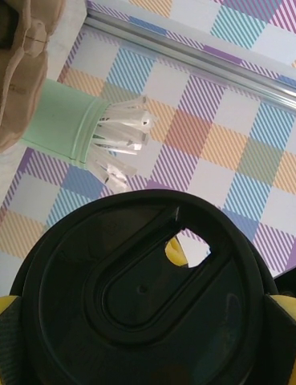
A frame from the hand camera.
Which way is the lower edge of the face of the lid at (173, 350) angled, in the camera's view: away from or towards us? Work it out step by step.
Normal (right, down, forward): x=0.03, y=-0.60, z=-0.80
Result: Towards
